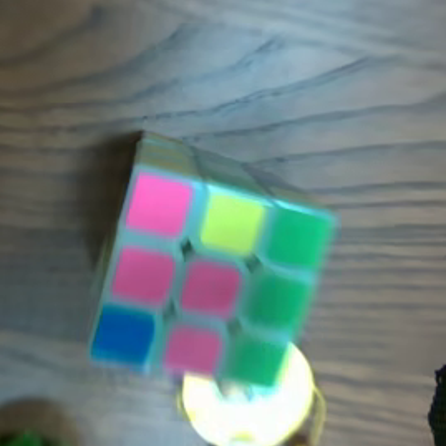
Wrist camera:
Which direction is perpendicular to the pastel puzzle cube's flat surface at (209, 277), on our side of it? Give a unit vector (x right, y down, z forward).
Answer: (0.16, 0.29, -0.94)
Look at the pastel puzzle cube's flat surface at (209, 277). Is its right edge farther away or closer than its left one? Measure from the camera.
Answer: Farther away
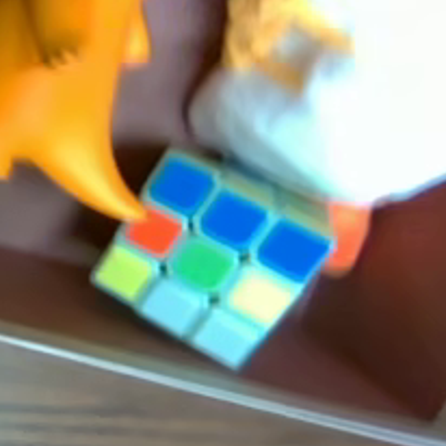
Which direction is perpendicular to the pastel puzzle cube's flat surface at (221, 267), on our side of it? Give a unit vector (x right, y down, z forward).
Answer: (0.13, 0.19, -0.97)
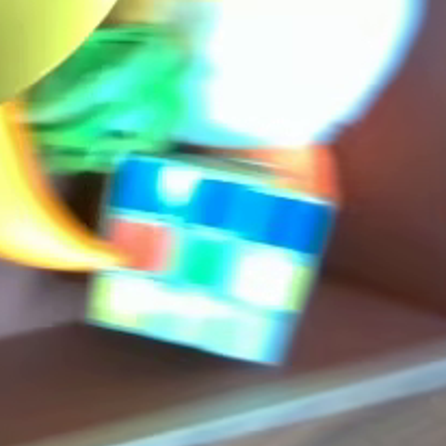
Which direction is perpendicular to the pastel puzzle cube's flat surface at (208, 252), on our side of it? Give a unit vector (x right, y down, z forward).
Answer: (0.25, 0.21, -0.95)
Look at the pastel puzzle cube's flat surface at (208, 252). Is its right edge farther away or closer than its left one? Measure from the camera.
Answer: Farther away
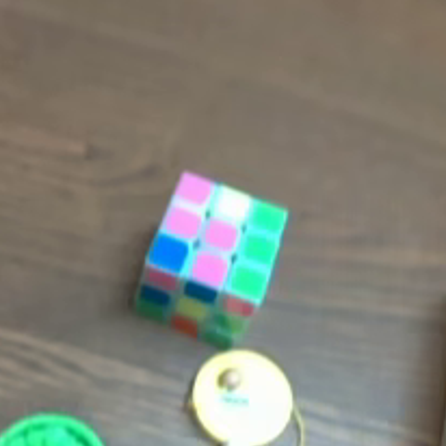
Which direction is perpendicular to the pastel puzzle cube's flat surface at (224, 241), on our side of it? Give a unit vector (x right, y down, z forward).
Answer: (0.20, -0.51, -0.83)
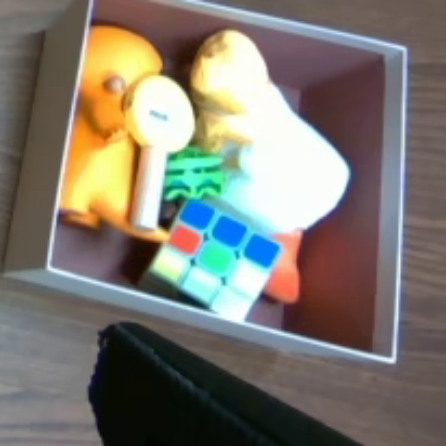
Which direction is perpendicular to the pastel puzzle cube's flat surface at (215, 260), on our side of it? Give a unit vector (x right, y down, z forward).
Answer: (0.23, -0.20, -0.95)
